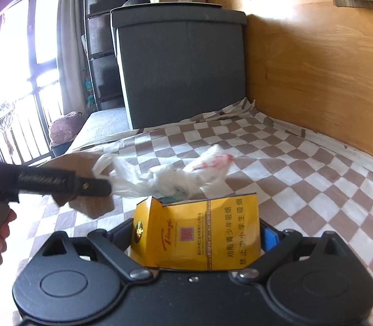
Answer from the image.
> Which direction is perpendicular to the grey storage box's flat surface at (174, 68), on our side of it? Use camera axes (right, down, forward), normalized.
x=0.34, y=0.42, z=-0.84
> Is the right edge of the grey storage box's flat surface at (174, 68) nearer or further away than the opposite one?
Further away.
